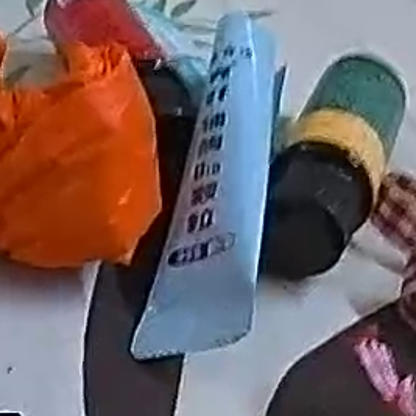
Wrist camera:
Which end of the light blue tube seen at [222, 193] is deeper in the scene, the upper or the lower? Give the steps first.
Ends: upper [255, 15]; lower [182, 370]
Axis, lower to upper (right, down, forward): x=0.17, y=-0.76, z=0.63
Result: Upper
